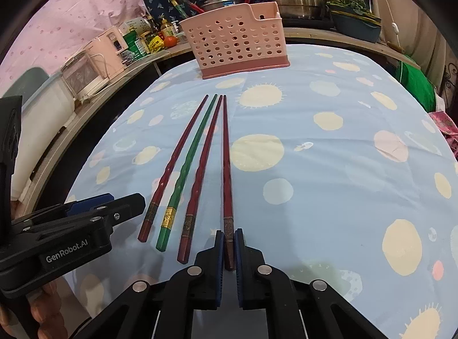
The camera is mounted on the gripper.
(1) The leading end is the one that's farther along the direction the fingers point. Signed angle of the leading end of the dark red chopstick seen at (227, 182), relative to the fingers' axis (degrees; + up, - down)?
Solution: 41
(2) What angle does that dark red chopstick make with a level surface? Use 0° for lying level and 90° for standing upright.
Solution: 1°.
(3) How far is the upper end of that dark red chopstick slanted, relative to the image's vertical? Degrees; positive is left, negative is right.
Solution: 2
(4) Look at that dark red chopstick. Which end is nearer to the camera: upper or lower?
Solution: Lower.
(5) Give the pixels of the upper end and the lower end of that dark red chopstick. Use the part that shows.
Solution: (225, 95) and (229, 270)
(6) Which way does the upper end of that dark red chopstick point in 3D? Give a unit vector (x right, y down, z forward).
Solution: (-0.03, -0.75, 0.66)
